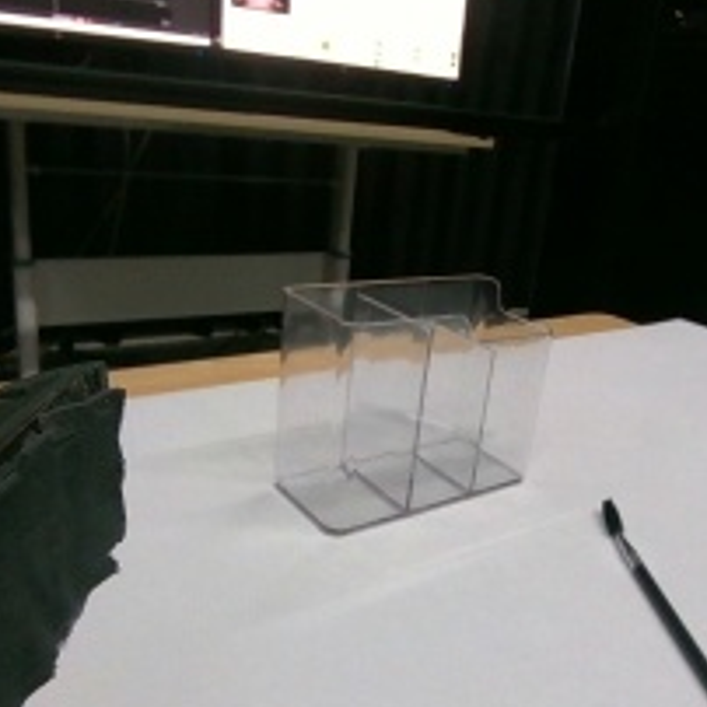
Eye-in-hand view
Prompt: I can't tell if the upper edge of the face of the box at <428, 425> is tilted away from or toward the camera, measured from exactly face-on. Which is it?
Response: Toward

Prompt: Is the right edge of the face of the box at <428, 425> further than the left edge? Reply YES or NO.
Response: YES

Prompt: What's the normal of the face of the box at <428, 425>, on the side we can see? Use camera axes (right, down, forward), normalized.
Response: (0.53, 0.34, -0.77)

